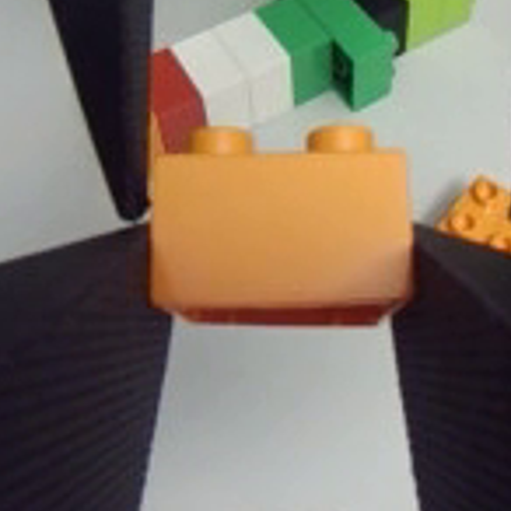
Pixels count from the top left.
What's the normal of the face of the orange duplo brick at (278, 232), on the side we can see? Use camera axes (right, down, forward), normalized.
[-0.06, -0.06, -1.00]
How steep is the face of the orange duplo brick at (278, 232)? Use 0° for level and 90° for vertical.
25°
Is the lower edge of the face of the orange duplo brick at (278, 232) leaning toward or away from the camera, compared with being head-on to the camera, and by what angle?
5° toward
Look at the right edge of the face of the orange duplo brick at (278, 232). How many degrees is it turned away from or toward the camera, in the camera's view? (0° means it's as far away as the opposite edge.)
2° toward
